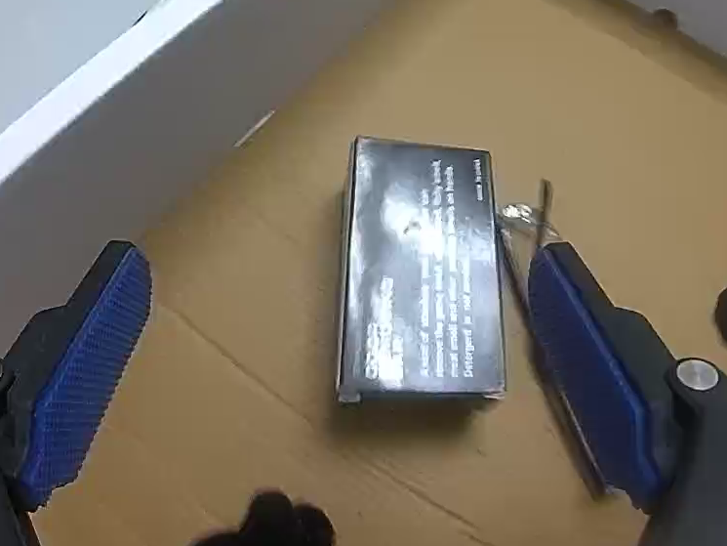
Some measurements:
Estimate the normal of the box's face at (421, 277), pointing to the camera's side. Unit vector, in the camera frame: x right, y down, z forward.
[0.08, -0.38, -0.92]
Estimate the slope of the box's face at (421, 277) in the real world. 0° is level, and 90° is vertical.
1°
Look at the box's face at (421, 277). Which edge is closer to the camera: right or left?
the left edge
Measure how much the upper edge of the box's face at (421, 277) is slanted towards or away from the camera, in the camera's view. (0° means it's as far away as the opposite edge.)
22° away from the camera
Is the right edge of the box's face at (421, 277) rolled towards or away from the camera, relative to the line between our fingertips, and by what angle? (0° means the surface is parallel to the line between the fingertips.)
1° away from the camera
